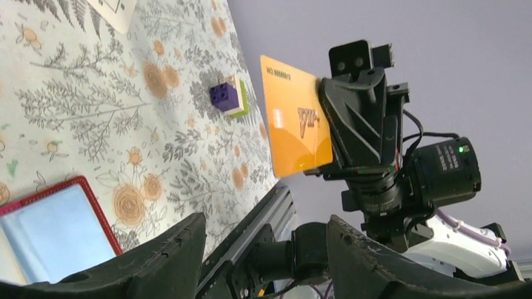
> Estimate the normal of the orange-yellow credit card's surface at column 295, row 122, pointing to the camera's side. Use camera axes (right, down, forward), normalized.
(0.83, -0.08, -0.55)
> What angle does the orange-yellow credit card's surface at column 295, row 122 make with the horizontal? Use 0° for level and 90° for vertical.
17°
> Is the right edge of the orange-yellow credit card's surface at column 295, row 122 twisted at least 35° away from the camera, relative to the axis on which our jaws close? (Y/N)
Y
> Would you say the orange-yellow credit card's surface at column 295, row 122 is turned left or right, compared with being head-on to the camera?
right
